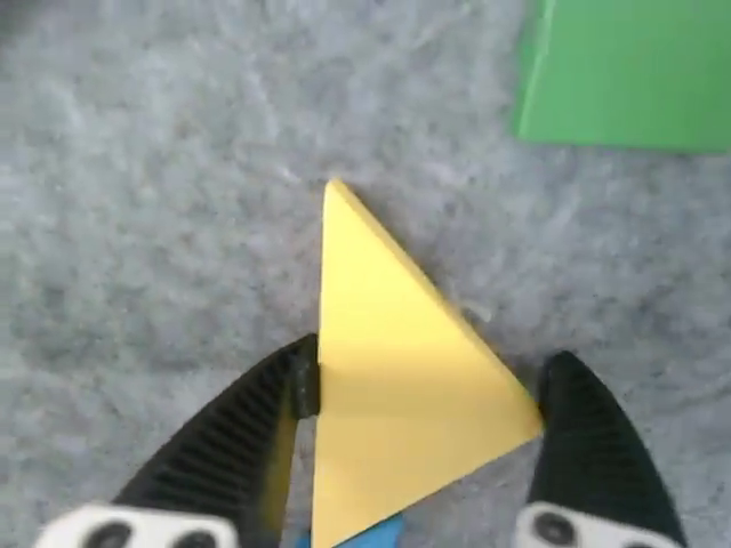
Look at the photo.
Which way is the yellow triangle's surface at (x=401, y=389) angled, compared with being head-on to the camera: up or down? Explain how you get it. Normal (right, down, forward): x=-0.12, y=0.42, z=-0.90
Result: down
